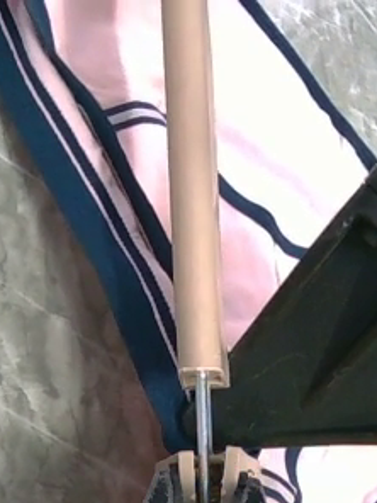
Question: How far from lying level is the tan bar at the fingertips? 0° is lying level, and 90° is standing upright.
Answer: 9 degrees

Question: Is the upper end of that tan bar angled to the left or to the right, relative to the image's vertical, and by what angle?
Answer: 2 degrees left

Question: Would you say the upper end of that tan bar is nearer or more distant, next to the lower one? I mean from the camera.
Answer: more distant

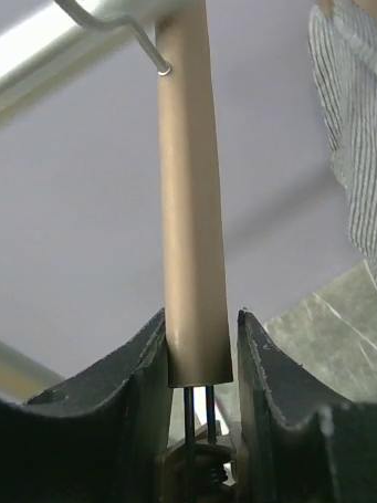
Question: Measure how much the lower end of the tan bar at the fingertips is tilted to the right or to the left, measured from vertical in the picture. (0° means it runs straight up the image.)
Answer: 3 degrees right

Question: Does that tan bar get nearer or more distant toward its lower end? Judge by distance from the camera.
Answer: nearer

